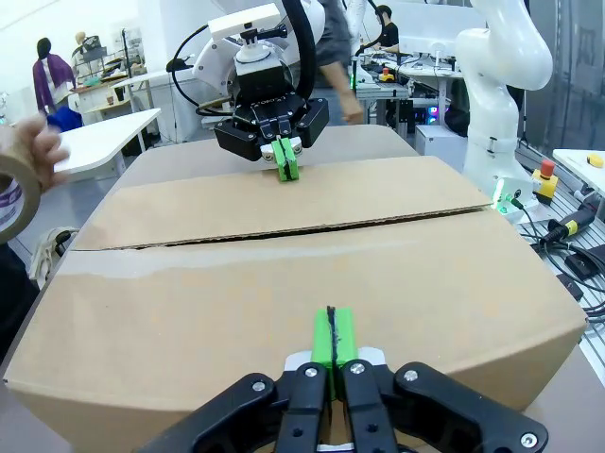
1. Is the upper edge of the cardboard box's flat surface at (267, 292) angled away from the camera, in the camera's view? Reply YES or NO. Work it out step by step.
Normal (right, down, forward): x=-0.06, y=-0.84, z=-0.55
Result: YES
